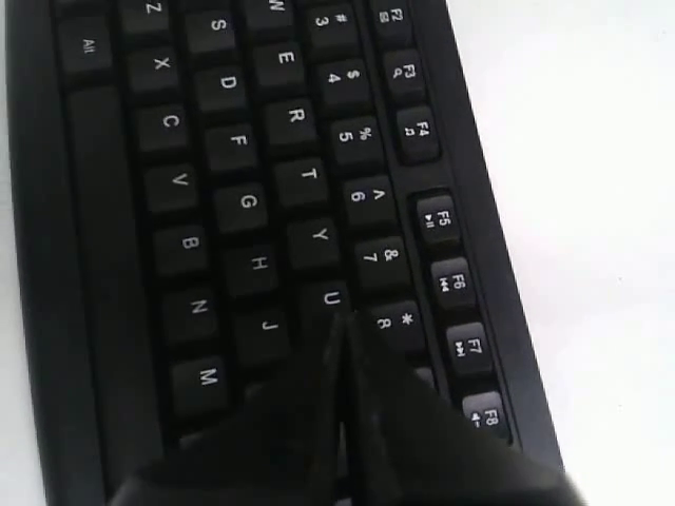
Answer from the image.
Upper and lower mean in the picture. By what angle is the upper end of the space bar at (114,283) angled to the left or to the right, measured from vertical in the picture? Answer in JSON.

{"direction": "left", "degrees": 6}

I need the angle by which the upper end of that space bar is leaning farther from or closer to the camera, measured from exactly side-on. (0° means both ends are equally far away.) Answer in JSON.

{"direction": "farther", "degrees": 8}

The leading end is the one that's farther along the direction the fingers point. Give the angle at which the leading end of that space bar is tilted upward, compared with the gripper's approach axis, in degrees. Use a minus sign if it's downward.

60

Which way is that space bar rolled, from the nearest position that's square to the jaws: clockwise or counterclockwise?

CCW.

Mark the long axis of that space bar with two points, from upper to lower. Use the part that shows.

(91,87) and (136,485)

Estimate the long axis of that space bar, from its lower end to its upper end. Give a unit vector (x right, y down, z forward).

x=-0.18, y=-0.98, z=0.12

